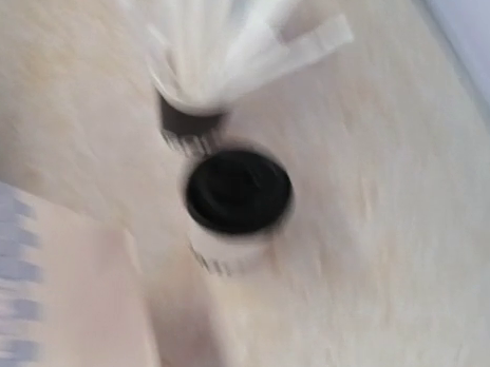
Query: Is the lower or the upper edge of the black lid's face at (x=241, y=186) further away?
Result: The upper edge
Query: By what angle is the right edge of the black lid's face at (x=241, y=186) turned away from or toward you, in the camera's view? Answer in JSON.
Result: {"direction": "away", "degrees": 7}
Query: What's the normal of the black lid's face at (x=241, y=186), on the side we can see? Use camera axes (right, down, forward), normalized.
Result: [0.11, -0.50, -0.86]
